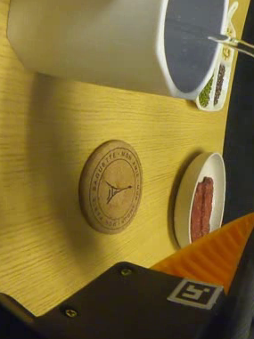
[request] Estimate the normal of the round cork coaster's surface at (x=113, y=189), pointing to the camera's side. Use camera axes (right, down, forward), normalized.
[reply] x=0.83, y=0.13, z=-0.55
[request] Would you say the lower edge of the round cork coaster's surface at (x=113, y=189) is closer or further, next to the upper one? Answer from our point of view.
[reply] Further
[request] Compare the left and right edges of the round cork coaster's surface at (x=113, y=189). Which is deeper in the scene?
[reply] The right edge
